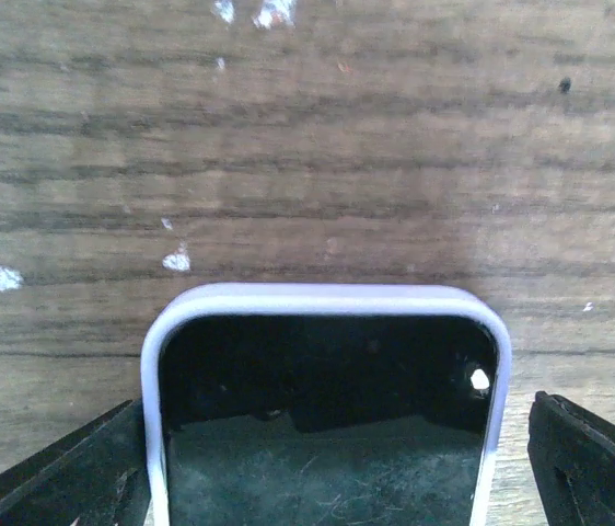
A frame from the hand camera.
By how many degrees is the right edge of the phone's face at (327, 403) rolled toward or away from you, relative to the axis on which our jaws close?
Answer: Away from me by 7 degrees
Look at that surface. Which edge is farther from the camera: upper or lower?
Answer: The lower edge
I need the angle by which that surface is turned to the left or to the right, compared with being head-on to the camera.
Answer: To the right by 6 degrees
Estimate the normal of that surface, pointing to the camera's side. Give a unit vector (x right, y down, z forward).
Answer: [0.04, 0.21, -0.98]
